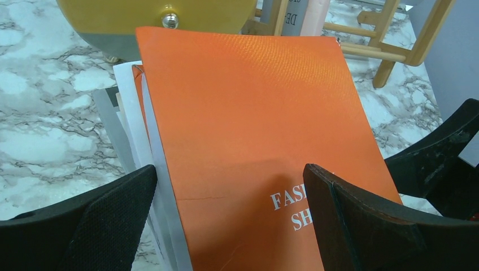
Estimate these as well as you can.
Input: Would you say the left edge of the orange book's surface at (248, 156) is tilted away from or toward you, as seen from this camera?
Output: Toward me.
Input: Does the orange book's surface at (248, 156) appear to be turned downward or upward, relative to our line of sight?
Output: Upward.
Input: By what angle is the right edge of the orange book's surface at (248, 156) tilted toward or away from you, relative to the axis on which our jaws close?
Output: Away from me by 23°.
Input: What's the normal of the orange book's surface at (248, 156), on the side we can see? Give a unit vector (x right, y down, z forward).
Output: [0.39, -0.29, -0.87]
